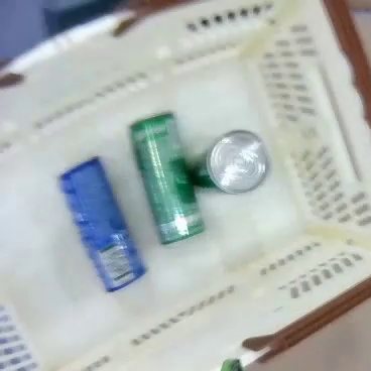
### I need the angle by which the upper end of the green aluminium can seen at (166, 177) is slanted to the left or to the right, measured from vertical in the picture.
to the left by 14°

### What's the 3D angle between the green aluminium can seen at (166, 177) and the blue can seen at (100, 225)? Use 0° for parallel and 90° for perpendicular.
8°

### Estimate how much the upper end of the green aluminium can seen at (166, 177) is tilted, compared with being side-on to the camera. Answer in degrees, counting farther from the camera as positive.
3

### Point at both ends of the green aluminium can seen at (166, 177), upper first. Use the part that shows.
(153, 115) and (183, 239)

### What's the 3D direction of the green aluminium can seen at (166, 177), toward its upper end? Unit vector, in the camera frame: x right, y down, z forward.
[-0.26, -0.97, 0.01]

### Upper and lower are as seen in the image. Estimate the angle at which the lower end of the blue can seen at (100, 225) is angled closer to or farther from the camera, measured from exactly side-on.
closer to the camera by 1°

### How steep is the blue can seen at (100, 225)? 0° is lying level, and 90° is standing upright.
2°

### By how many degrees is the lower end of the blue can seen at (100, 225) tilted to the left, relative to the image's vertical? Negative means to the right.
-24

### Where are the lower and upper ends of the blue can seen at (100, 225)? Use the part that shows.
(128, 284) and (76, 166)

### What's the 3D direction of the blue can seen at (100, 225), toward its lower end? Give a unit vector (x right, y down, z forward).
[0.39, 0.92, -0.02]

